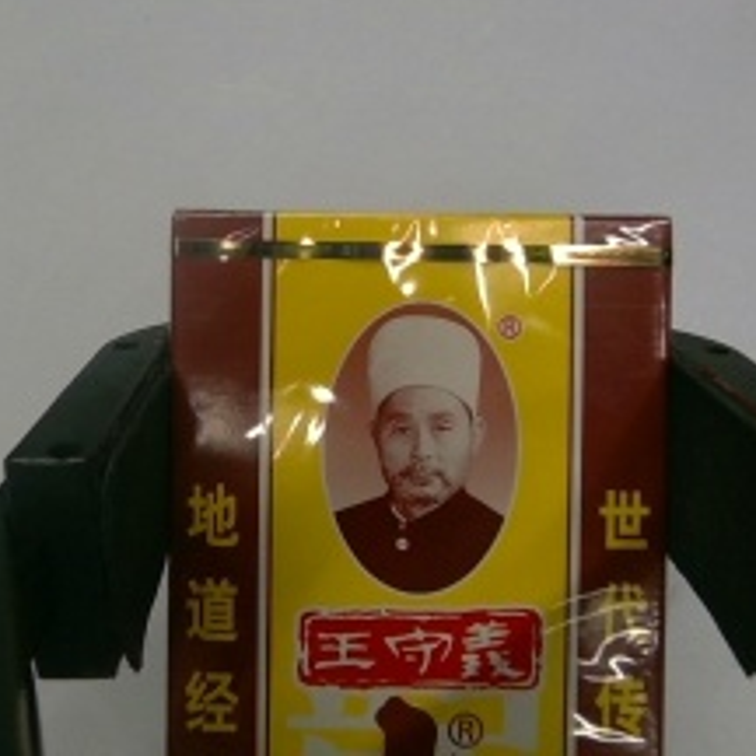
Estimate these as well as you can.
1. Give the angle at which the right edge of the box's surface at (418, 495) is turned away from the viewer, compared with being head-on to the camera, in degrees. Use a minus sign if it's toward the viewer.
6
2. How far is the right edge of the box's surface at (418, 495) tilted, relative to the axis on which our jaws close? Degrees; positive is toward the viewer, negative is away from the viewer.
1
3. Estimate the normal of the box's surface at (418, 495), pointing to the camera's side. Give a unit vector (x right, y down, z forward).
[0.05, -0.01, -1.00]
